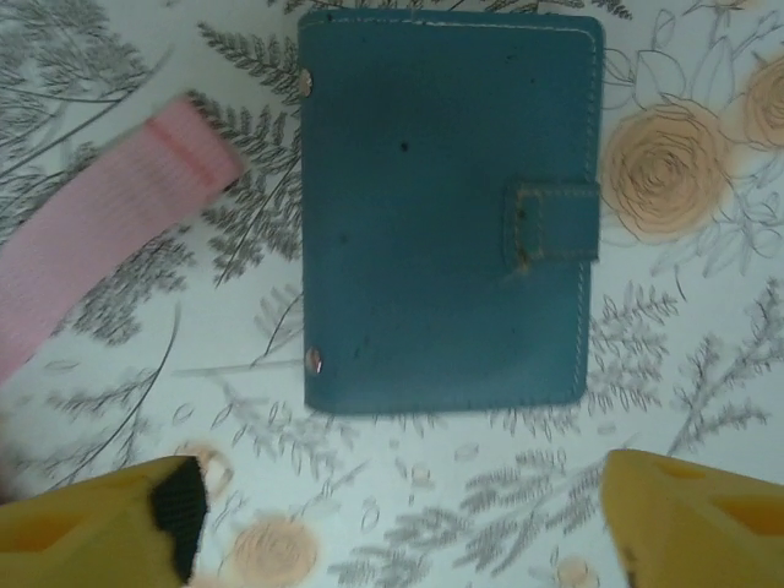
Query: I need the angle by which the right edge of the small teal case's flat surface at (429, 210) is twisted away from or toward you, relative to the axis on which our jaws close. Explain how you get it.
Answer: Normal (right, down, forward): x=0.06, y=0.17, z=-0.98
Line between the fingertips: x=1.00, y=-0.02, z=-0.01
Result: Away from me by 3°
